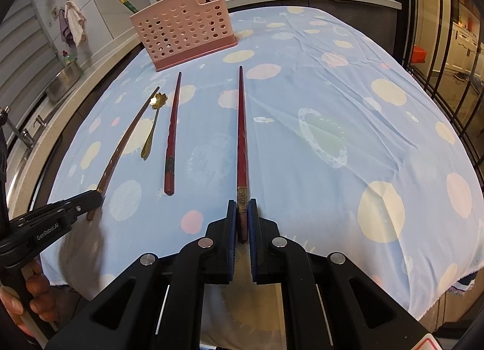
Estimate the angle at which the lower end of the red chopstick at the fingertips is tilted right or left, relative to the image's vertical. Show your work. Ends: lower 243,243; upper 241,66
Result: Right by 1°.
